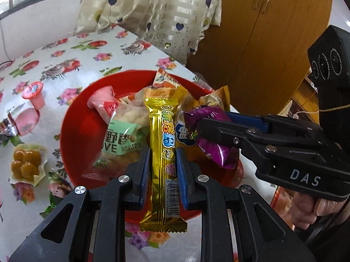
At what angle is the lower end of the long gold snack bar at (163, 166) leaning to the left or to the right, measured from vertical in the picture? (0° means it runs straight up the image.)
right by 2°

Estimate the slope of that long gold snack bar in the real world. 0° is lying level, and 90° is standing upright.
8°

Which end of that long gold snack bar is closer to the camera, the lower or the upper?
lower

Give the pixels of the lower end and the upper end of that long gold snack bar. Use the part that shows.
(165, 233) and (161, 98)

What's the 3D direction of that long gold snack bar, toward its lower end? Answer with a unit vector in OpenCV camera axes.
[0.07, 0.89, -0.45]

